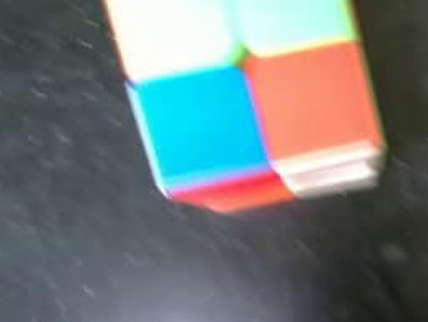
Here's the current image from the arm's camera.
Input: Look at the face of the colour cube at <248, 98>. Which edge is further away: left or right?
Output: The left edge.
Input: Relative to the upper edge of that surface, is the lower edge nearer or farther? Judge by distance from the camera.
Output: Nearer.
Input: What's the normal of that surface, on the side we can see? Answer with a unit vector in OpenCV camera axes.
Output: (-0.27, -0.19, -0.94)
